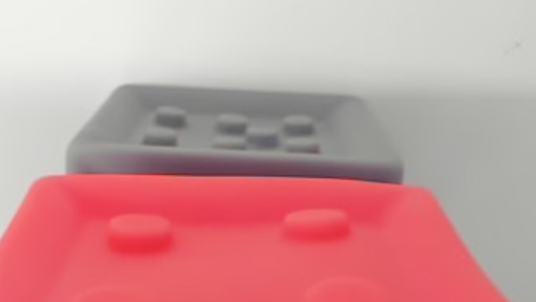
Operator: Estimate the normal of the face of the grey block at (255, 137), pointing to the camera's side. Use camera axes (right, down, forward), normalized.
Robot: [0.05, -0.97, -0.23]
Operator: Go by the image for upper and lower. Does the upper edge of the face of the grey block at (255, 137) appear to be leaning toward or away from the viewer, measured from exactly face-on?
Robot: Away.
